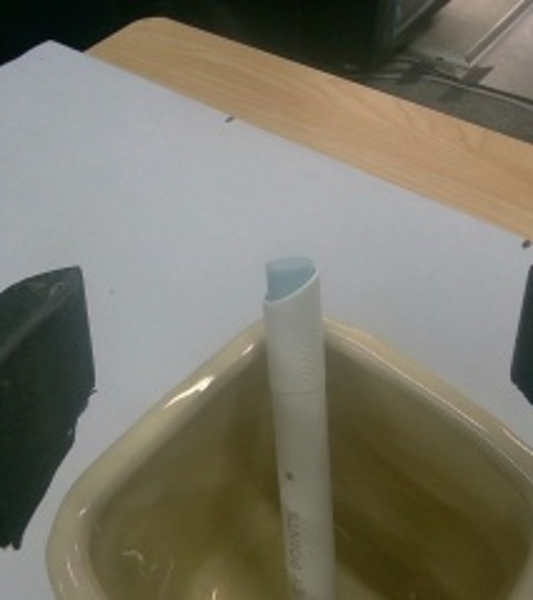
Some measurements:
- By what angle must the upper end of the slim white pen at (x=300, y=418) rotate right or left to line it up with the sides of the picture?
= turn it right by 4°
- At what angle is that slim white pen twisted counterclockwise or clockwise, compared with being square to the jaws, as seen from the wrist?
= counterclockwise by 5°
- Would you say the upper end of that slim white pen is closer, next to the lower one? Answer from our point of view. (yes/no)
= yes
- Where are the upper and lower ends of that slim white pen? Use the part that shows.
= (x=289, y=257) and (x=313, y=599)
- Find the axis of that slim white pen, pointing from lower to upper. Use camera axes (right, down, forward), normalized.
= x=-0.08, y=-0.96, z=-0.28
